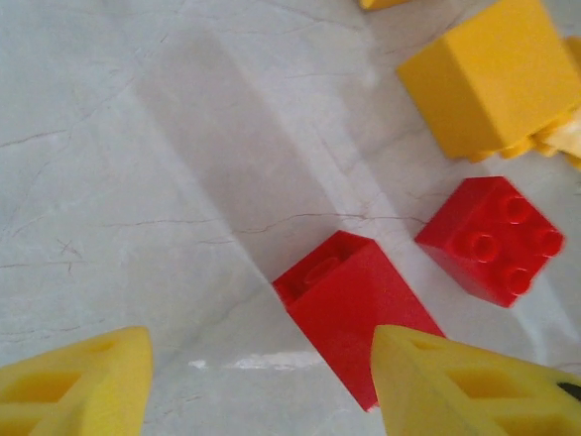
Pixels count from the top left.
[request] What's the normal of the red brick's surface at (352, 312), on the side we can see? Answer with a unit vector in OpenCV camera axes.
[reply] [0.14, 0.06, -0.99]
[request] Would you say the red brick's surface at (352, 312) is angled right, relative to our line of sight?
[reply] Yes.
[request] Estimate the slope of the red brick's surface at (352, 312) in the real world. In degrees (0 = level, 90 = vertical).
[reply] 2 deg.
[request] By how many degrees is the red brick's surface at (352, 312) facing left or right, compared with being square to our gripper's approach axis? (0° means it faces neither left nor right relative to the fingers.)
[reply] Right by 4 deg.
